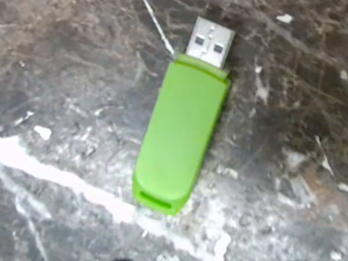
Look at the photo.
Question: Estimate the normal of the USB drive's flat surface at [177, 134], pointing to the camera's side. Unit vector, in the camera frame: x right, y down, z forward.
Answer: [-0.28, 0.24, -0.93]

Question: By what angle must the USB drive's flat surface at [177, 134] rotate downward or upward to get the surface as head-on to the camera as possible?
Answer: Turn it up by 15 degrees.

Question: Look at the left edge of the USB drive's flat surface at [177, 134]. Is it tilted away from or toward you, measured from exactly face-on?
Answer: Away.

